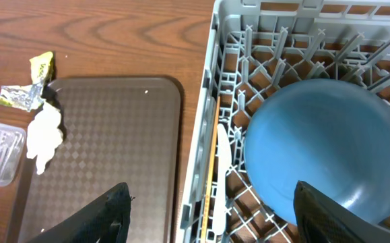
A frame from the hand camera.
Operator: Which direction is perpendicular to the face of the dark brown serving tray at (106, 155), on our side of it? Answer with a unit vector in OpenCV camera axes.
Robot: (-0.20, -0.22, -0.95)
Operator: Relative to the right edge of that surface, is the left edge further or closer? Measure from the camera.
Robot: Further
